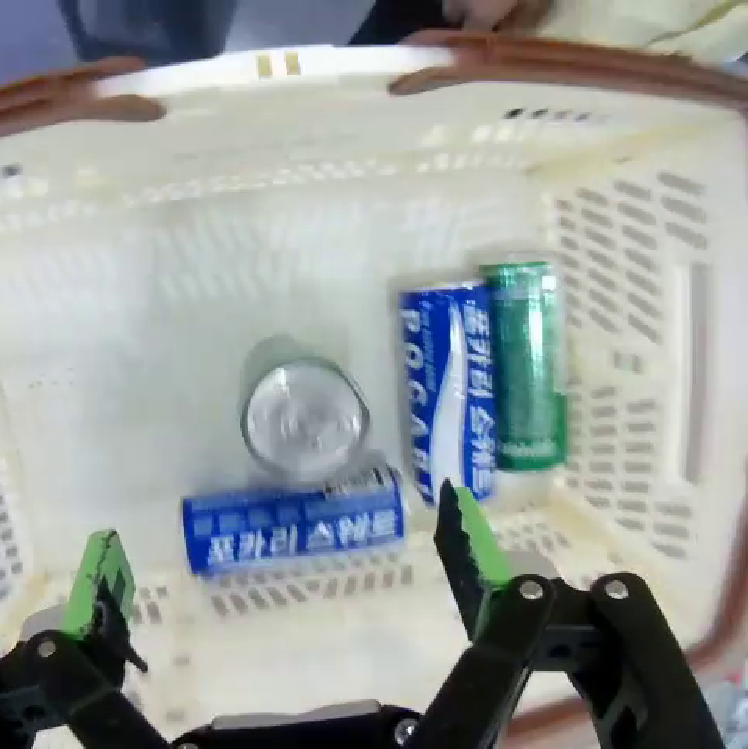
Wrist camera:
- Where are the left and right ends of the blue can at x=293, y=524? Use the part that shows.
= x=184, y=537 and x=403, y=507
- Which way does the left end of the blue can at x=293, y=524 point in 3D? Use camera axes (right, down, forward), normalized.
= [-0.97, 0.13, -0.21]
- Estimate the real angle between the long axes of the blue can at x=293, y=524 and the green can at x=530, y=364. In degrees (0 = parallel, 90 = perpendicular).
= 90°
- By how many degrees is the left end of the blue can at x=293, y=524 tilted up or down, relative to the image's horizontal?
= 8° down
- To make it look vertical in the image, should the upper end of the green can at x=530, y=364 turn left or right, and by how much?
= turn it 2° right
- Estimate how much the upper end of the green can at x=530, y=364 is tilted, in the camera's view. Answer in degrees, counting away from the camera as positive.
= -12
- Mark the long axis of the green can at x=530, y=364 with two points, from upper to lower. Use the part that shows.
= x=523, y=258 and x=530, y=470
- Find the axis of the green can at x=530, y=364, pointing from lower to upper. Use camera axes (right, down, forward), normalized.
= [-0.09, -0.98, -0.20]
